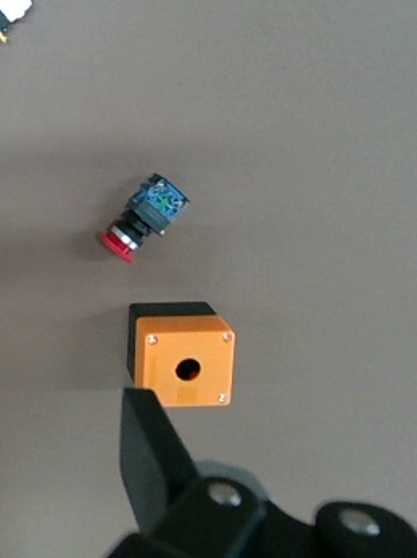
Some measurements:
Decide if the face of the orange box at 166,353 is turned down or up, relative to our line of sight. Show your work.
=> Normal (right, down, forward): (0.30, 0.35, -0.89)
Result: down
